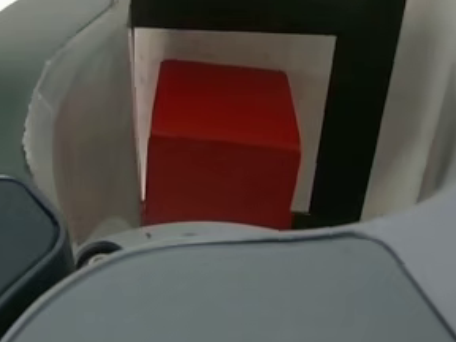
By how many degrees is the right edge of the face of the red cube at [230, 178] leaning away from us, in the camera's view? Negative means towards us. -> 2
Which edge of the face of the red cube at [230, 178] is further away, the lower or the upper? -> the lower edge
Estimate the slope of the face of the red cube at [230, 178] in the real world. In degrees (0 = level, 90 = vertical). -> 3 deg
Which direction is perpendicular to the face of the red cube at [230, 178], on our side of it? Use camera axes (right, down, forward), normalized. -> [0.02, 0.59, -0.81]
